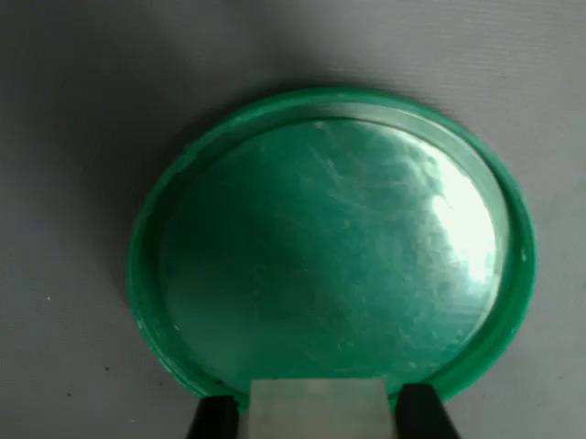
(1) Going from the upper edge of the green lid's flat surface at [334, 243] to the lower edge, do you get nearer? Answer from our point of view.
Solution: no
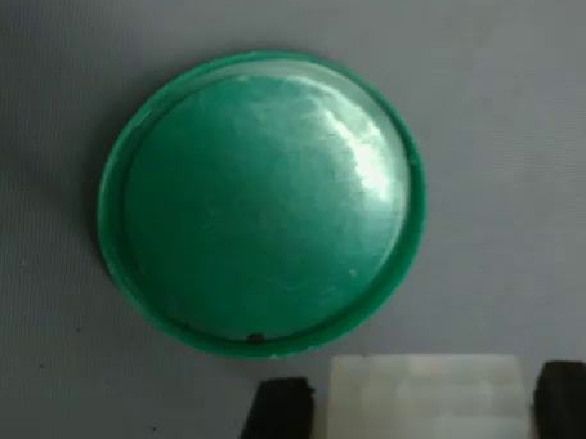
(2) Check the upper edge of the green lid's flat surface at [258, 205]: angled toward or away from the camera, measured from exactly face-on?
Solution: toward
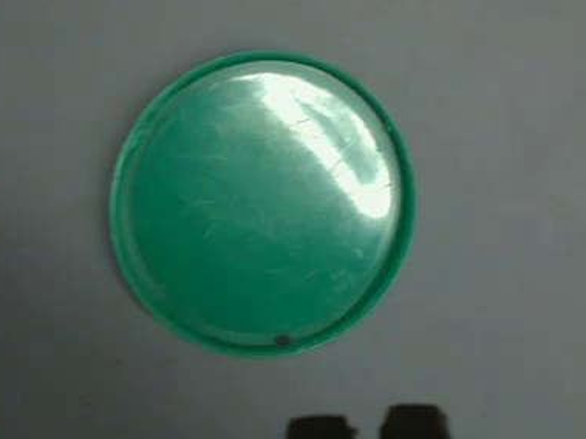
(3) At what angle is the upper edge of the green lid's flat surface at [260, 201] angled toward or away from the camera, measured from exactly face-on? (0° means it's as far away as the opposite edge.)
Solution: 5° toward
